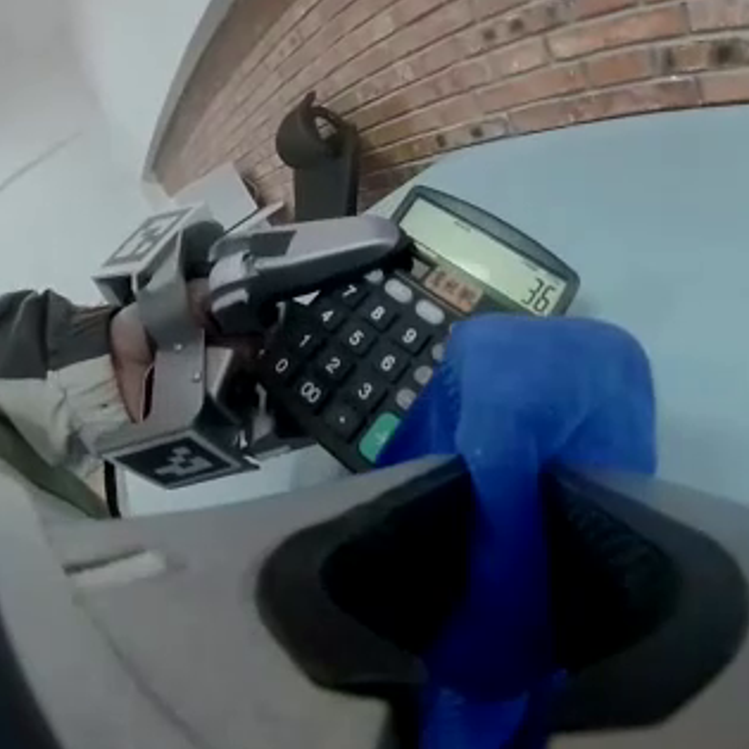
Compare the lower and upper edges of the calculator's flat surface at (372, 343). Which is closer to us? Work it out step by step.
Normal (right, down, forward): (-0.24, -0.23, -0.94)
Result: lower

